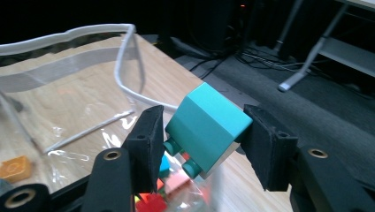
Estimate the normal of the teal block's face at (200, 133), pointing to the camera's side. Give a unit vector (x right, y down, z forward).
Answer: x=-0.49, y=0.05, z=-0.87
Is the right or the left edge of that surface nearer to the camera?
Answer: Right.
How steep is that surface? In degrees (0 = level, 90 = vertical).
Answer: 58°.
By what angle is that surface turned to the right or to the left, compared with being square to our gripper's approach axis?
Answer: 31° left.
